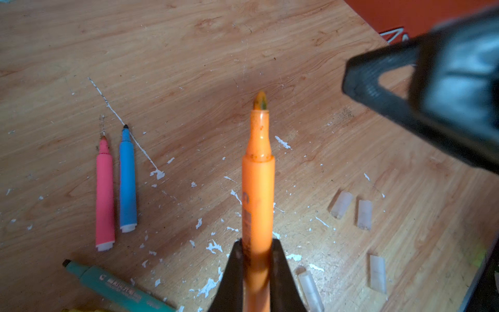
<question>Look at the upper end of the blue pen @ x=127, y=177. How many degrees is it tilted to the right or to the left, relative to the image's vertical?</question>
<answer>to the left by 2°</answer>
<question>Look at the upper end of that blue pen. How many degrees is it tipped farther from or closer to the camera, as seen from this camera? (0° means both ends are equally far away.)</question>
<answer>farther from the camera by 19°</answer>
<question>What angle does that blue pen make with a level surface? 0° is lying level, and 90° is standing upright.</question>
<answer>0°</answer>
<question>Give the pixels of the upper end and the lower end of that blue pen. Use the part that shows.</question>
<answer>x=125, y=124 and x=129, y=231</answer>
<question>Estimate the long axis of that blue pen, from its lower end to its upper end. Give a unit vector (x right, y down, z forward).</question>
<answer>x=-0.26, y=-0.92, z=0.30</answer>
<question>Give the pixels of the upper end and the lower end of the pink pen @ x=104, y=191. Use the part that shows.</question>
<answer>x=104, y=136 and x=104, y=250</answer>
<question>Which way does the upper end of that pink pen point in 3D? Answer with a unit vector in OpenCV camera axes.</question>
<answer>x=-0.28, y=-0.91, z=0.31</answer>
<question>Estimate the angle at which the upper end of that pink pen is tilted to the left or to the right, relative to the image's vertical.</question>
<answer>0°</answer>
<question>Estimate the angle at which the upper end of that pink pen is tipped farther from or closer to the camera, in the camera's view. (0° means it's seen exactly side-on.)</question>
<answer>farther from the camera by 17°</answer>
